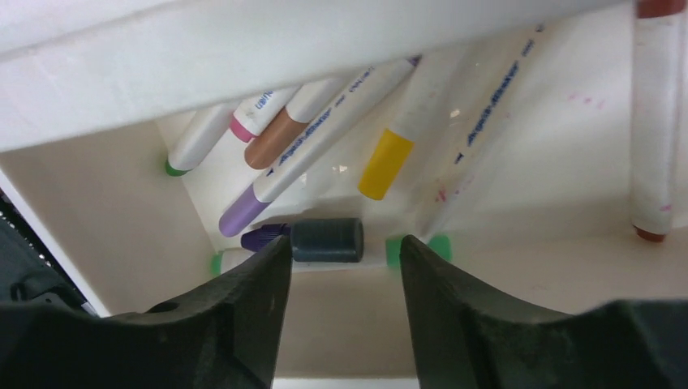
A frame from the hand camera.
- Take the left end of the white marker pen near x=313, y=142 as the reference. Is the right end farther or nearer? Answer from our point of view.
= Nearer
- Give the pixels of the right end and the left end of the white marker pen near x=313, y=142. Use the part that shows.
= x=409, y=50 and x=221, y=232
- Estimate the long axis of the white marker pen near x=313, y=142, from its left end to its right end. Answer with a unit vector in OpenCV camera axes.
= x=0.71, y=-0.60, z=-0.37
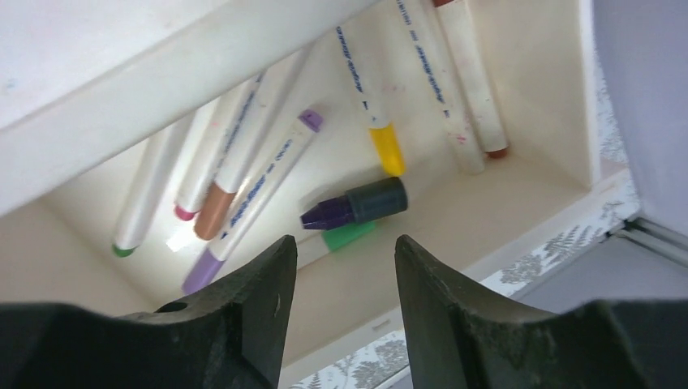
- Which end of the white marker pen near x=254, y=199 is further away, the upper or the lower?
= The lower end
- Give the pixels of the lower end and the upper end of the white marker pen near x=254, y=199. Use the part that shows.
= x=188, y=295 and x=316, y=112
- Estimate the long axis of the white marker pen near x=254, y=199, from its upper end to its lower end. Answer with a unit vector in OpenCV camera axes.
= x=-0.60, y=0.78, z=0.20
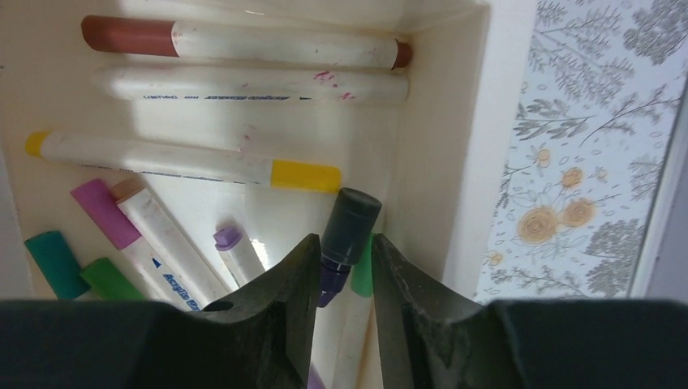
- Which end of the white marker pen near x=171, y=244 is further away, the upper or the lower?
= The lower end
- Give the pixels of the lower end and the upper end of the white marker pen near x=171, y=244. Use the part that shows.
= x=218, y=301 and x=120, y=182
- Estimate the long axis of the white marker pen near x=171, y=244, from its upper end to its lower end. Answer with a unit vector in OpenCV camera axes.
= x=0.46, y=0.82, z=0.34
